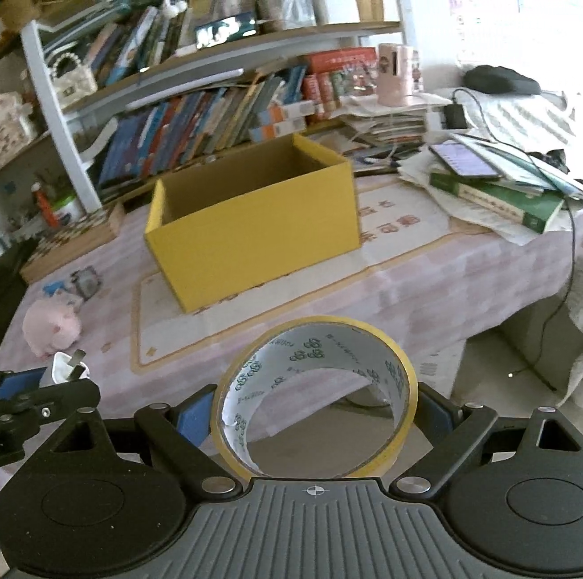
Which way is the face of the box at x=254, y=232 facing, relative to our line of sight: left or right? Right.
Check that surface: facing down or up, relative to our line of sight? Down.
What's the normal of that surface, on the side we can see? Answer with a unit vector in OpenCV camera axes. (0.31, 0.57, -0.76)
